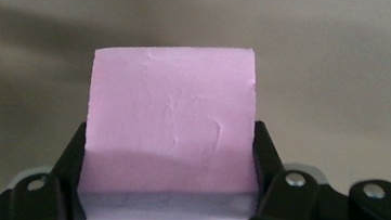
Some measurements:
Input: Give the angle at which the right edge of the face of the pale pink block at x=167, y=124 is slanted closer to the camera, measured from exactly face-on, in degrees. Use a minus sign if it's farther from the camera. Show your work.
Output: Normal (right, down, forward): [0.00, -0.25, -0.97]
Result: 4
